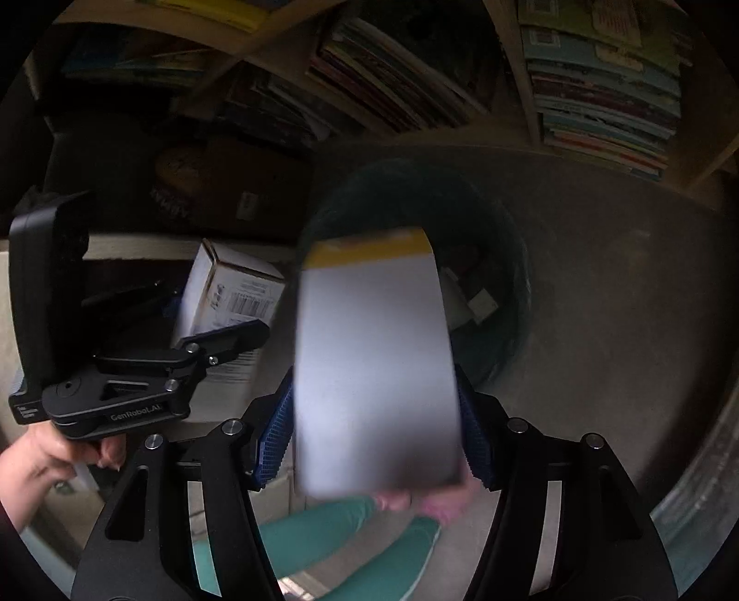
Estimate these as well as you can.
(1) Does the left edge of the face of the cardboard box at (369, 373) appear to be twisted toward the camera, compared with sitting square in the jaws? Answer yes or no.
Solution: no
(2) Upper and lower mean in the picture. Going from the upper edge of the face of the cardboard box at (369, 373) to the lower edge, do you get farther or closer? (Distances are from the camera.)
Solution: closer
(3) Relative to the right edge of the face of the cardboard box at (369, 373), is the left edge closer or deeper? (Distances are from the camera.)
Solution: deeper
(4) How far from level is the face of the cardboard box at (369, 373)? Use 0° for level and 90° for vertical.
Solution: 35 deg
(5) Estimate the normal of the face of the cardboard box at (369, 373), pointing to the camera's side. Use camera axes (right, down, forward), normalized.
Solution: x=-0.19, y=-0.44, z=-0.88
